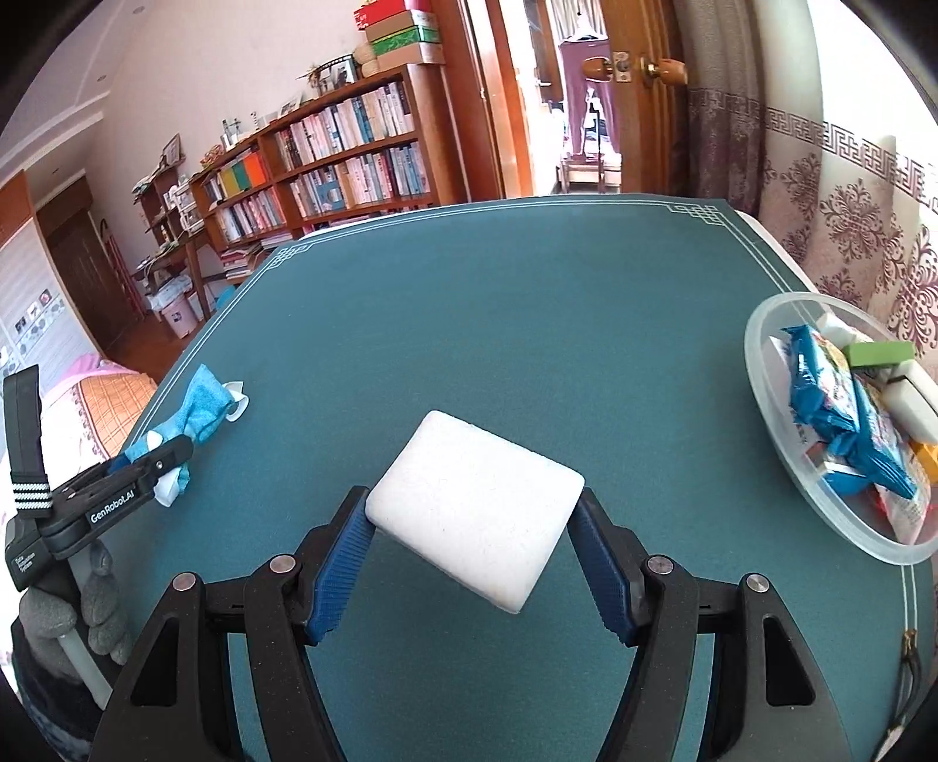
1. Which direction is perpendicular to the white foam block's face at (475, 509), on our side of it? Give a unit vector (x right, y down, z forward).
[-0.14, -0.64, -0.75]
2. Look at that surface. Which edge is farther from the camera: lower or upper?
the upper edge
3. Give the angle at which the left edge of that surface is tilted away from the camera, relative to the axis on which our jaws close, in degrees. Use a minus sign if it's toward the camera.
8
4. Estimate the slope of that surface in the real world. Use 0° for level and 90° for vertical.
5 degrees
